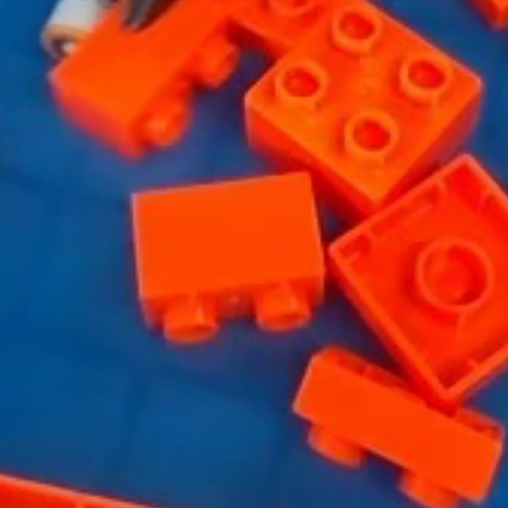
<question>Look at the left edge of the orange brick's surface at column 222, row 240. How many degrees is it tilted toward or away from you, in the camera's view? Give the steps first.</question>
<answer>Normal (right, down, forward): [-0.07, -0.34, -0.94]
Result: away from me by 6 deg</answer>
